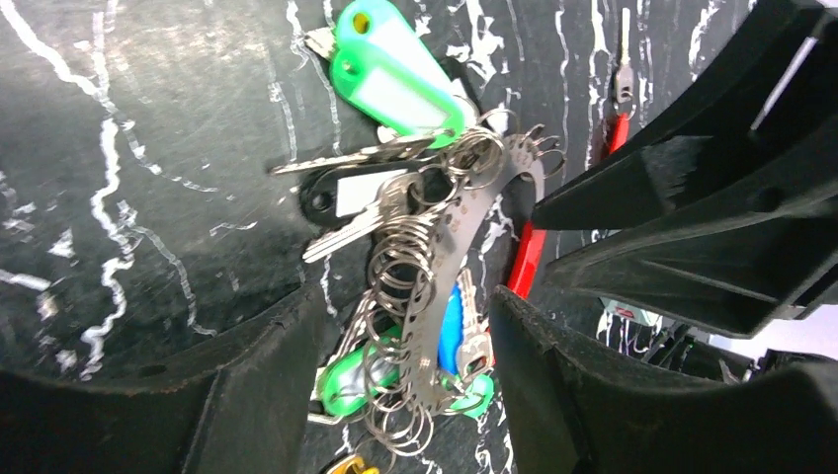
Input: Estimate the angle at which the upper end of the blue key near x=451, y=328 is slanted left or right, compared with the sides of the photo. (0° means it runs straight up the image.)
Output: 9° right
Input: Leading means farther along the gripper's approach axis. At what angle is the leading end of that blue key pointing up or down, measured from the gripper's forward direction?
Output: 38° up
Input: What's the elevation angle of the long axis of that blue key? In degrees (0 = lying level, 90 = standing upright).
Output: 7°
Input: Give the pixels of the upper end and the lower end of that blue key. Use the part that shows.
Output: x=458, y=285 and x=444, y=372
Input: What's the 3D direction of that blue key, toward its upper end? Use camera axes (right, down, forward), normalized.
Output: x=0.16, y=-0.99, z=0.04
